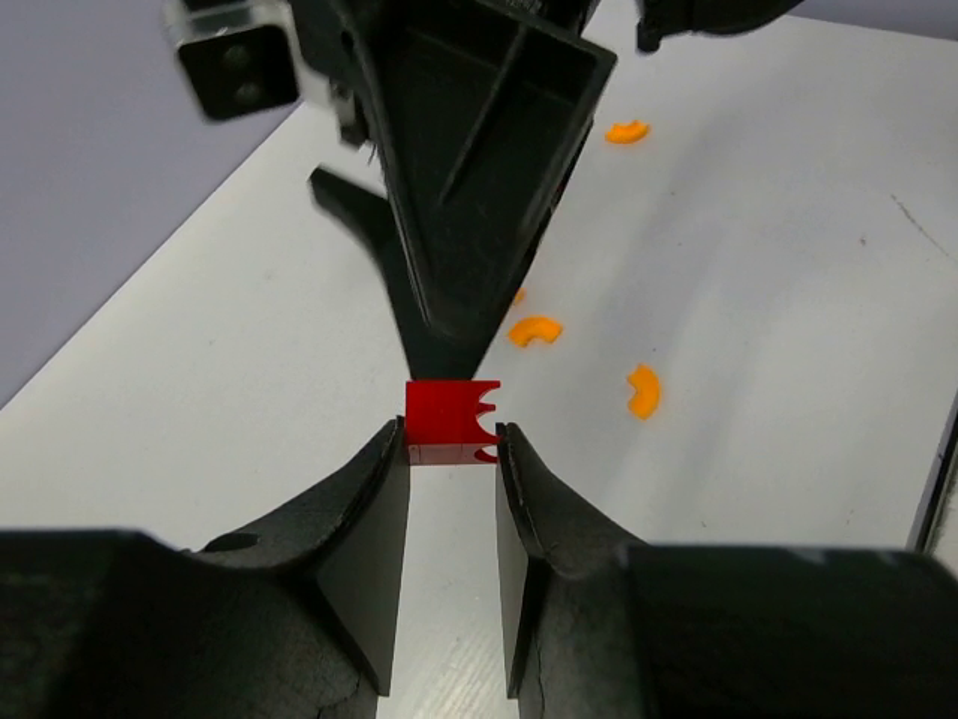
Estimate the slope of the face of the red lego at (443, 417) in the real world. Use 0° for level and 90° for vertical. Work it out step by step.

Normal (right, down, forward): x=-0.04, y=-0.35, z=-0.94
Up: x=-0.17, y=-0.48, z=-0.86
Result: 11 degrees.

